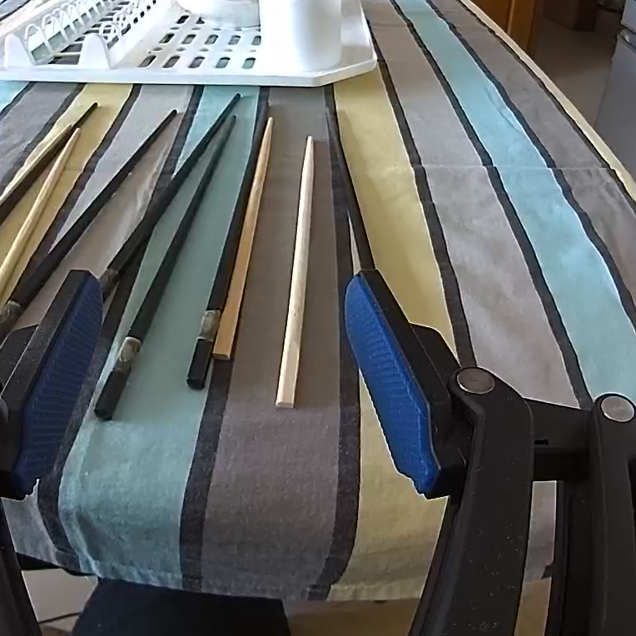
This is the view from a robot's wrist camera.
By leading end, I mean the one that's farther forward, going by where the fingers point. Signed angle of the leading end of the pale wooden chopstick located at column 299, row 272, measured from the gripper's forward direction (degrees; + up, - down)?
18

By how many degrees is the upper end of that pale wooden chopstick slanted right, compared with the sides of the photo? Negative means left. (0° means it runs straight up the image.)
5

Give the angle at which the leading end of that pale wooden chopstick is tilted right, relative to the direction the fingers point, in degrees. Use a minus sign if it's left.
11

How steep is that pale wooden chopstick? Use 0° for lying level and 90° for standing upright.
1 deg

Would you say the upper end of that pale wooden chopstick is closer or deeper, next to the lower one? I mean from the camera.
Deeper

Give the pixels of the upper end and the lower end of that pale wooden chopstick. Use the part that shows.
column 310, row 136 and column 284, row 407

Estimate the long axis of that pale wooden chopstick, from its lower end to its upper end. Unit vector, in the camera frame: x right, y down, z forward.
(0.04, -0.77, 0.63)

